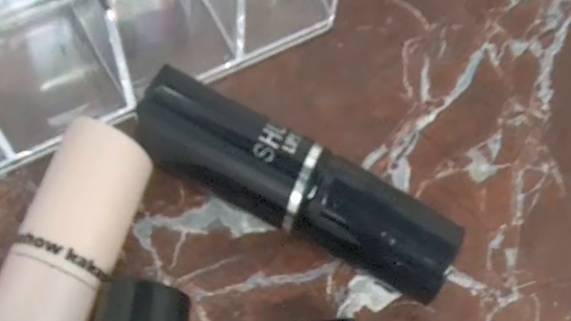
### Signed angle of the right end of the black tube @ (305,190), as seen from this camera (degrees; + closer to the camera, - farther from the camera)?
3

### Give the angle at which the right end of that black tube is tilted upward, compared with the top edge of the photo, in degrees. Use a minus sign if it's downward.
-29

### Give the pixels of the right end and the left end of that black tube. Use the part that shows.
(450,269) and (140,100)

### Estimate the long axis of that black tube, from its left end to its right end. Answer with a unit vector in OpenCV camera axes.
x=0.90, y=0.42, z=-0.10

